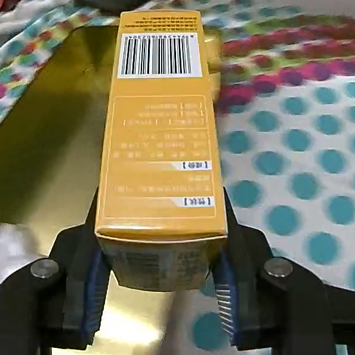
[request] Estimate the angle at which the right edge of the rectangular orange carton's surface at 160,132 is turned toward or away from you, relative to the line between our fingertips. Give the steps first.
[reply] Normal (right, down, forward): x=0.05, y=-0.52, z=-0.85
Line between the fingertips: x=1.00, y=0.00, z=0.05
Result: Away by 1°
